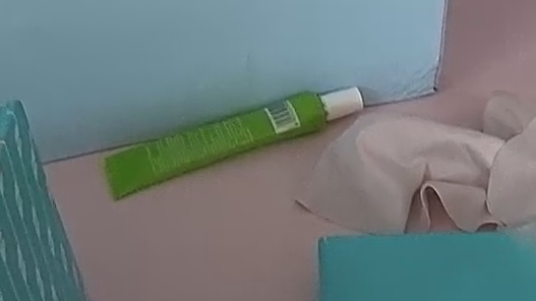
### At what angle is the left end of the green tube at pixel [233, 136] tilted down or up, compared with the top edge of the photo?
19 degrees down

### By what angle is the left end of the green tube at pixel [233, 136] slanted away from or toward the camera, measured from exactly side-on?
6 degrees toward the camera

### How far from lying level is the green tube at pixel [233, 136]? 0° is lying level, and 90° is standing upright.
5 degrees

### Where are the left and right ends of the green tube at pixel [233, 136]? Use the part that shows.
[106, 183] and [361, 95]

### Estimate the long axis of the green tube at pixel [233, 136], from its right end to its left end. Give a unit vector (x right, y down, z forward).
[-0.94, 0.31, -0.14]

